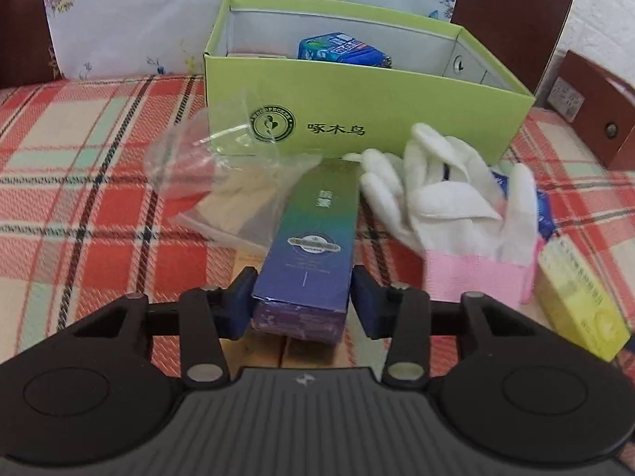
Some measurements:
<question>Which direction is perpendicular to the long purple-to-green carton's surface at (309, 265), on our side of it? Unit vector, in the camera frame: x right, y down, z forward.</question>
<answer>x=0.10, y=-0.73, z=-0.67</answer>
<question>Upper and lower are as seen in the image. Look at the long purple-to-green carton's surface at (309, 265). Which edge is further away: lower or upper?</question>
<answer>The upper edge.</answer>
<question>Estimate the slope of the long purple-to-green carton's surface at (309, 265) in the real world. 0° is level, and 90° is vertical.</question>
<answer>13°.</answer>
